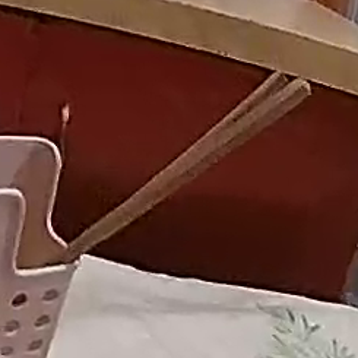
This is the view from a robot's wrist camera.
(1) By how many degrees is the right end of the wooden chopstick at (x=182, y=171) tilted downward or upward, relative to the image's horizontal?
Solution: 37° upward
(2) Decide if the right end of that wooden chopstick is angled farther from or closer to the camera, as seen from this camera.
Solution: closer to the camera
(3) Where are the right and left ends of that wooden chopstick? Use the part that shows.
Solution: (x=303, y=74) and (x=56, y=263)
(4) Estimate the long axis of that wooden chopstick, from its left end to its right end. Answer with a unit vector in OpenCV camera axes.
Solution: [0.79, -0.57, -0.22]
